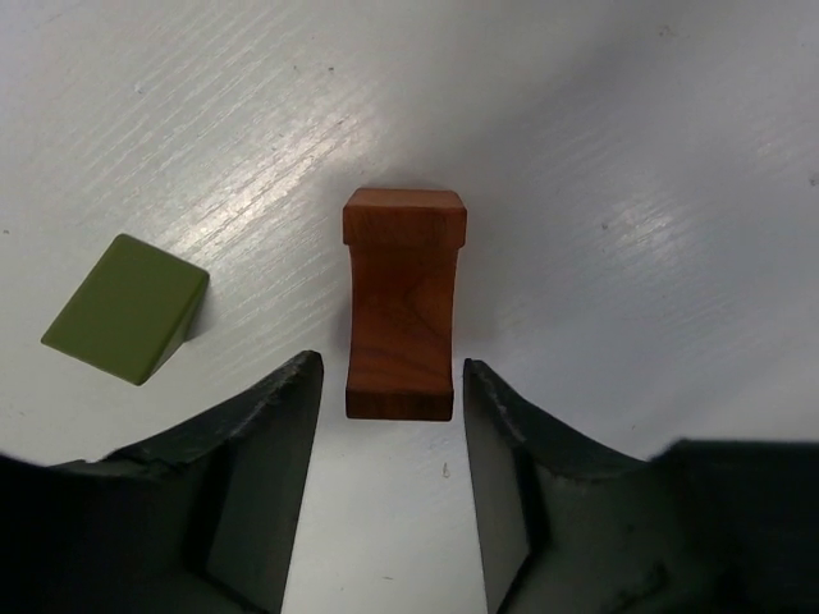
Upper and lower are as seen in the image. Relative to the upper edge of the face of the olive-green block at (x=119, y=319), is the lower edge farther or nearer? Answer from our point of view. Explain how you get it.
Normal (right, down, forward): x=0.35, y=-0.40, z=-0.85
Result: nearer
